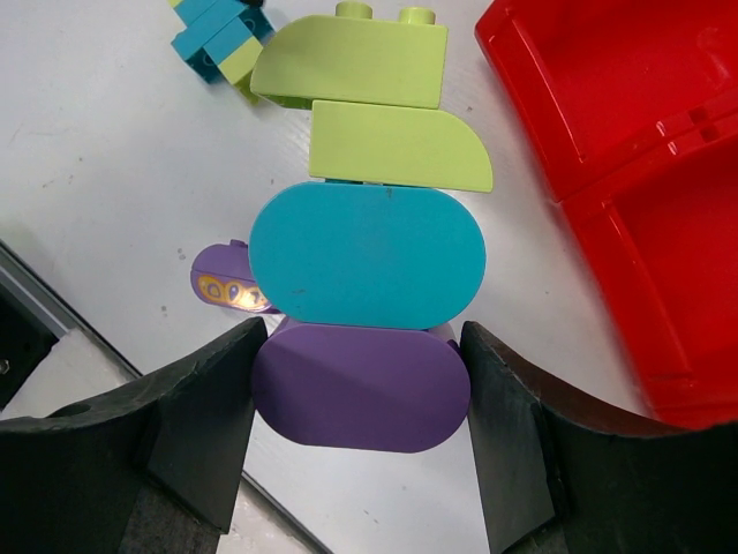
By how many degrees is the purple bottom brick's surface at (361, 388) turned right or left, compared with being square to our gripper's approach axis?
Left by 1°
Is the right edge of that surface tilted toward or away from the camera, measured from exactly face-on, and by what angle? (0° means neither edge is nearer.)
Toward by 4°
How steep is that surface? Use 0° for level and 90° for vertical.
21°
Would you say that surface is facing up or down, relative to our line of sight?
Down
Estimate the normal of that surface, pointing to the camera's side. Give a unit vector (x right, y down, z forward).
x=-0.05, y=0.24, z=-0.97
